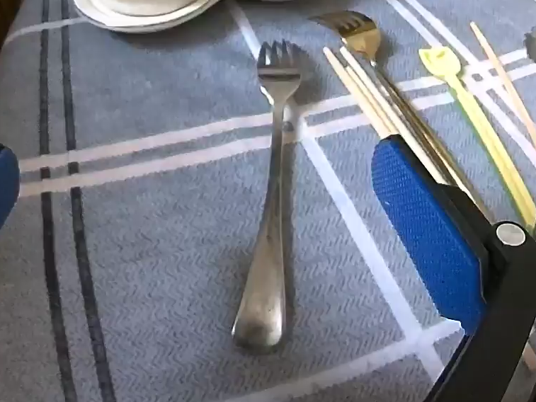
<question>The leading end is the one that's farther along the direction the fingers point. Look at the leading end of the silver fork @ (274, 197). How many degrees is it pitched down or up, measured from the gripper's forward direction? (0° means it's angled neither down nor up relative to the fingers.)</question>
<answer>Up by 25 degrees</answer>
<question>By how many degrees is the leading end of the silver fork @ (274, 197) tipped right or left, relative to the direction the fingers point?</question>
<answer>Right by 10 degrees</answer>
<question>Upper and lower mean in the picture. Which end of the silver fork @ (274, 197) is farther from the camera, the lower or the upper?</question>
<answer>The upper end</answer>
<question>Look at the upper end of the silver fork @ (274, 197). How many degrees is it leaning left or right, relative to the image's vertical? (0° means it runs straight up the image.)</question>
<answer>Right by 4 degrees</answer>
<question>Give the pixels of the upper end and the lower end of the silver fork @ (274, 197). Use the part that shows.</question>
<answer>(281, 40) and (259, 351)</answer>
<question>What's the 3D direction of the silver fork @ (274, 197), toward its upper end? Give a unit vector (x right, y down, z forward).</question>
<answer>(0.06, -0.89, 0.46)</answer>
